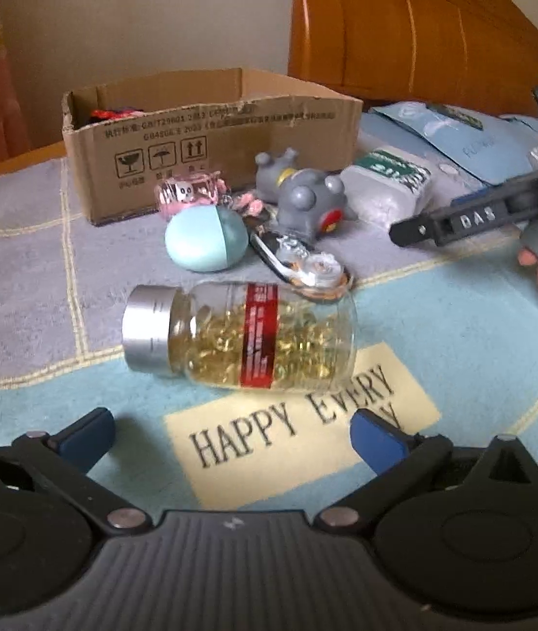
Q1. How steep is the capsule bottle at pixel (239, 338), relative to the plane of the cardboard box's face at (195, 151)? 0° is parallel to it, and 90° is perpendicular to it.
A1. 30 deg

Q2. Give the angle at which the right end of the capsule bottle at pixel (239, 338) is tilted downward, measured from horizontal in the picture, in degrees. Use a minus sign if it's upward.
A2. 5

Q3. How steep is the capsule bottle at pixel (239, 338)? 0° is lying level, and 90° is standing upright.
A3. 2 deg

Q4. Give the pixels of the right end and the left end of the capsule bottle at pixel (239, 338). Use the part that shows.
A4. (356, 348) and (121, 327)

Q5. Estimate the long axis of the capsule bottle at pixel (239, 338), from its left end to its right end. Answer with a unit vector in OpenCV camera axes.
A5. [0.99, 0.09, 0.08]

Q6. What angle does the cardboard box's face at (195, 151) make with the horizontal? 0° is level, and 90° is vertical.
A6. 89 deg

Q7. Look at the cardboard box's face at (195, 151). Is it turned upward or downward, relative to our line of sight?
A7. downward

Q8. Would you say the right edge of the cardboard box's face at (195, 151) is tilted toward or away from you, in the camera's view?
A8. away from me

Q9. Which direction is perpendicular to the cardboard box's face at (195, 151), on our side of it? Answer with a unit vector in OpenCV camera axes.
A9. [0.49, 0.65, -0.58]

